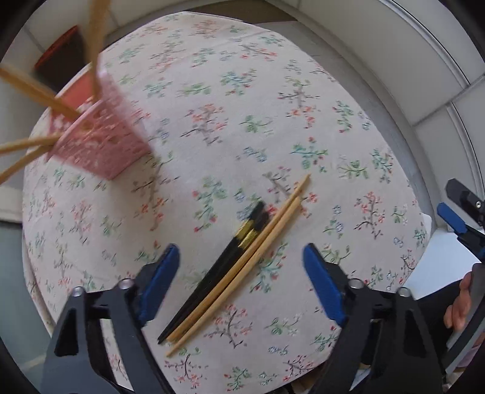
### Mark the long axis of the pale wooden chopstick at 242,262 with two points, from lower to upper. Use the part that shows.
168,341 and 308,174

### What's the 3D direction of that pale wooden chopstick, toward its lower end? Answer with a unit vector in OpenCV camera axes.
[-0.63, 0.76, -0.15]

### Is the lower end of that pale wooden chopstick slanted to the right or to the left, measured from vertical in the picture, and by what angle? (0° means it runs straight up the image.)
40 degrees left

